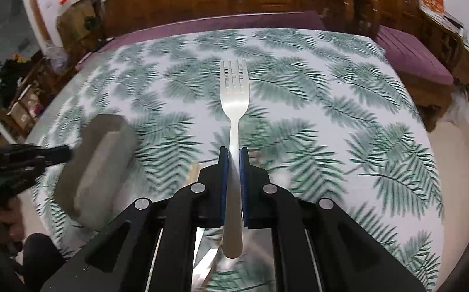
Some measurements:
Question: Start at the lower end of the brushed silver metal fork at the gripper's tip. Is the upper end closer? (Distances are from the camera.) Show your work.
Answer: Ends: upper column 235, row 60; lower column 233, row 258
Axis, lower to upper (right, down, forward): x=0.01, y=-0.90, z=0.43
Result: no

